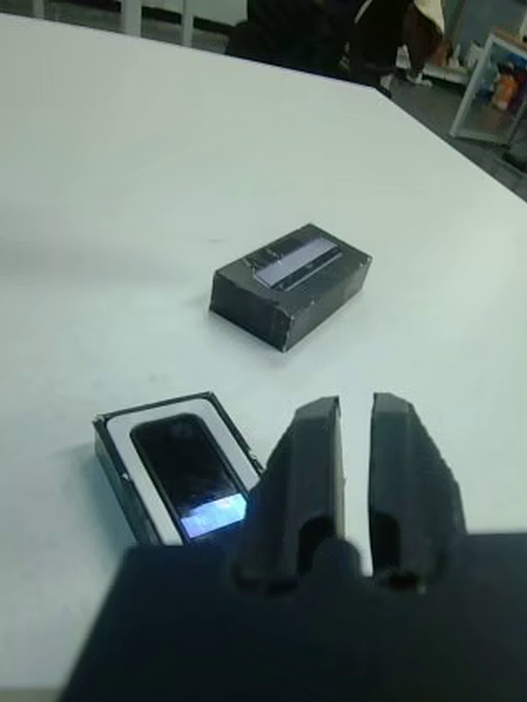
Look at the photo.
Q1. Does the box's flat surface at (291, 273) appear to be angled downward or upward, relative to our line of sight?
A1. Up

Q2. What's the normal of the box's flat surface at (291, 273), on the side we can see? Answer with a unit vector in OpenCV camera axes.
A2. x=0.21, y=-0.76, z=-0.62

